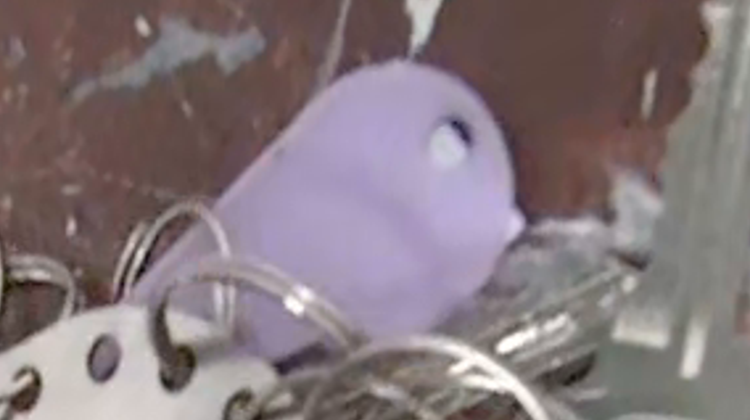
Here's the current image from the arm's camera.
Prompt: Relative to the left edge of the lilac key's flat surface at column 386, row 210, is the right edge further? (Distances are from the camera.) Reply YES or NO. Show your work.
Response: Normal (right, down, forward): (-0.44, -0.32, -0.84)
Result: NO

